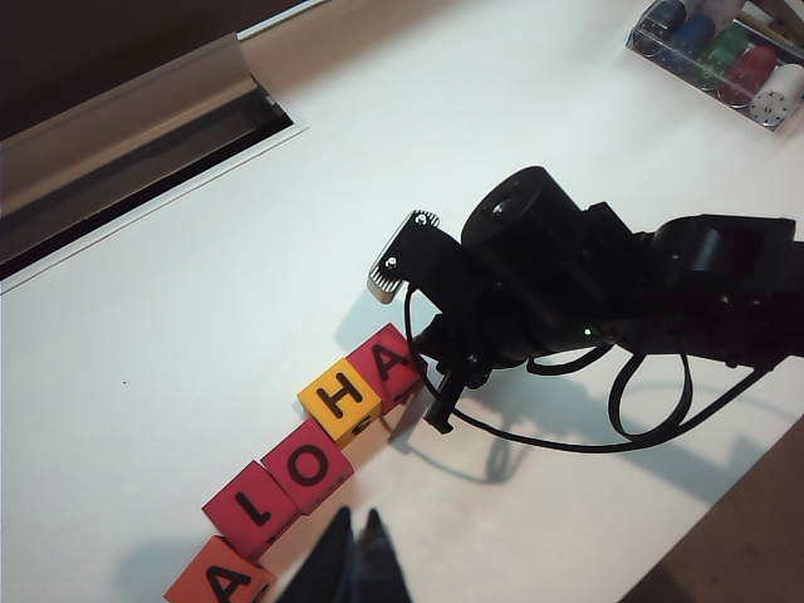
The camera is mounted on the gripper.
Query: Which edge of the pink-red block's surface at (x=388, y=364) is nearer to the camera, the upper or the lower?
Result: lower
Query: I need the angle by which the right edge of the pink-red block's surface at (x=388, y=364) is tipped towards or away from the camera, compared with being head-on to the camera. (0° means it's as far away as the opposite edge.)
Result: 3° towards
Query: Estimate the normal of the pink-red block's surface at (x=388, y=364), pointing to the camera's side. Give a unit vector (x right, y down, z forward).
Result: [-0.04, -0.40, -0.92]
